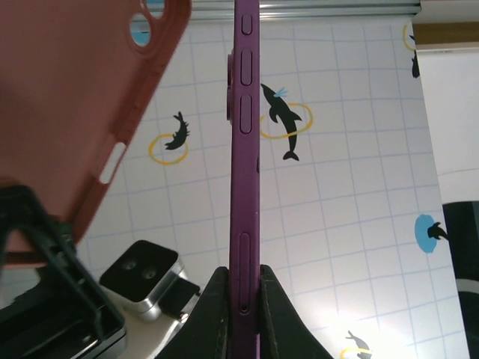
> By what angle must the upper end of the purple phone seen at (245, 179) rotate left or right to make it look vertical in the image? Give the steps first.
Ends: upper (245, 0); lower (244, 358)
Result: 0°
